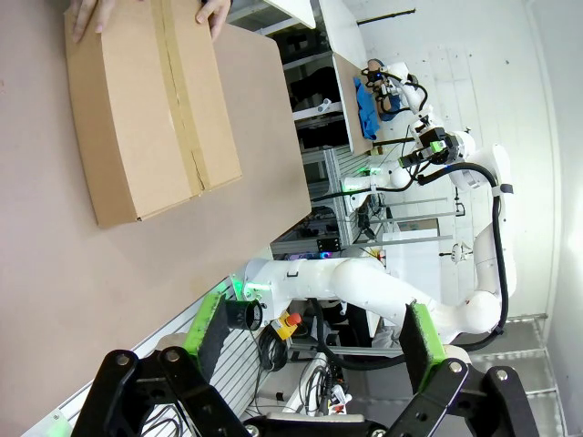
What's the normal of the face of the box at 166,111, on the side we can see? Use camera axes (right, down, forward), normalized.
x=0.88, y=-0.09, z=-0.46

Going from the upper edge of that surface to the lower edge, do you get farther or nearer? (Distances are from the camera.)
Nearer.

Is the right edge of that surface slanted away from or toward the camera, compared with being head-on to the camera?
Away.

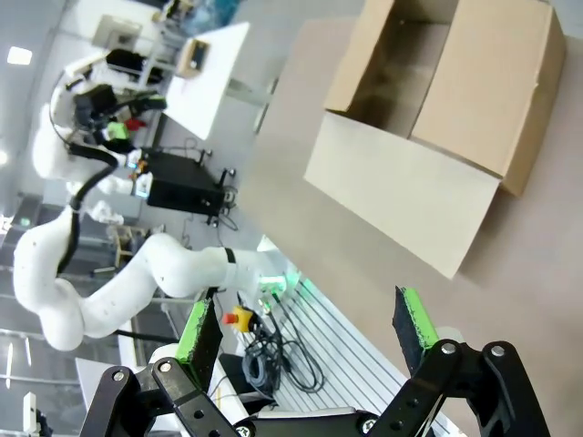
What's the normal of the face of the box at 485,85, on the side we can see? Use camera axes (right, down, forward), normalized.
x=-0.65, y=-0.01, z=-0.76

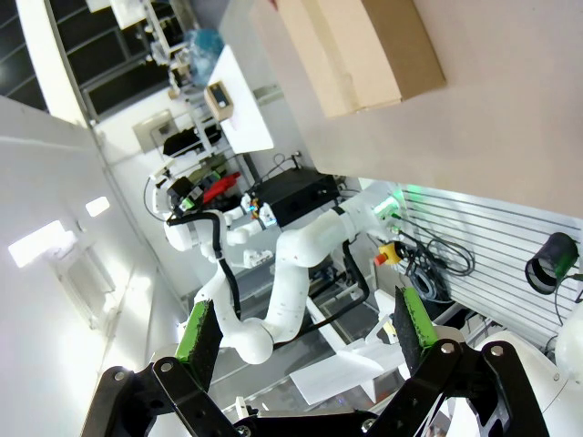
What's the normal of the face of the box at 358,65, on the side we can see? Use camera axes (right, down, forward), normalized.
x=-0.85, y=0.47, z=-0.24

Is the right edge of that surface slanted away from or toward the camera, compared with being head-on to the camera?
Toward.

